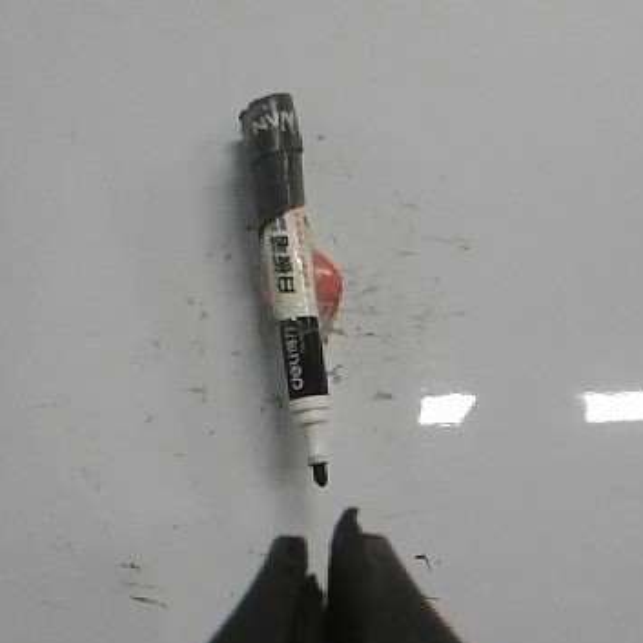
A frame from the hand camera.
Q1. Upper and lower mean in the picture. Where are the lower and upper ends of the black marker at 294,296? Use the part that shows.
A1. 321,485 and 264,95

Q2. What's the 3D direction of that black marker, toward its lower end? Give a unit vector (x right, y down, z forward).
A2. x=0.14, y=0.97, z=-0.17

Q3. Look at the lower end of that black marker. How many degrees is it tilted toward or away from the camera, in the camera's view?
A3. Toward by 12°

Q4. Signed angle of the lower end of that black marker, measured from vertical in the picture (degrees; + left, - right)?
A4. -8

